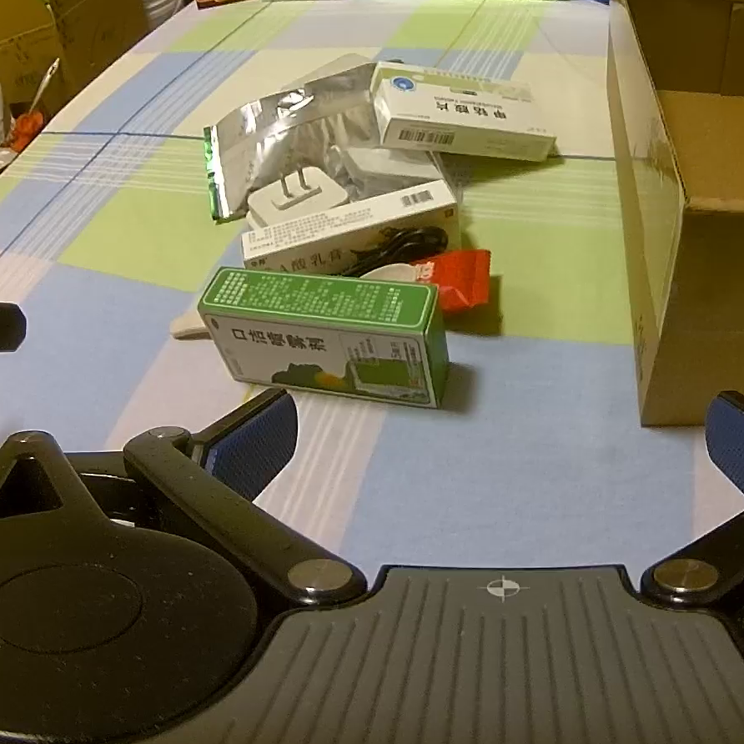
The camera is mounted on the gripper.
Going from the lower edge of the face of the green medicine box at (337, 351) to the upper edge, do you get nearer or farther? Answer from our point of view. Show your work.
Normal (right, down, forward): (-0.28, 0.77, -0.58)
Result: Nearer.
